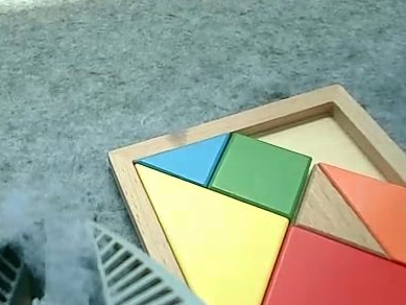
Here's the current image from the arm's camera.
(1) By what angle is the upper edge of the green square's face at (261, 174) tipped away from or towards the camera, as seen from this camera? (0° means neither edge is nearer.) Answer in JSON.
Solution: {"direction": "away", "degrees": 36}
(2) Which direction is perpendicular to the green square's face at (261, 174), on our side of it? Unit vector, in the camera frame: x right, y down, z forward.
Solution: (0.09, -0.62, -0.78)
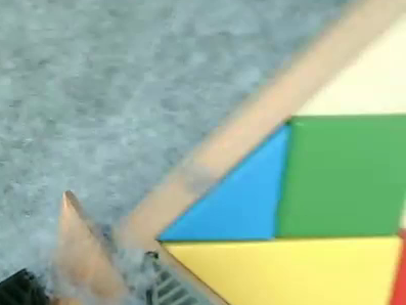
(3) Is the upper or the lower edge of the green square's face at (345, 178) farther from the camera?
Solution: lower
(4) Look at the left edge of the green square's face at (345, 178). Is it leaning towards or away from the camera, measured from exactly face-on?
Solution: towards
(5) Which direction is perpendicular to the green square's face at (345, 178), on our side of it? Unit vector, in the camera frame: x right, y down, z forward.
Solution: (0.18, 0.27, -0.95)
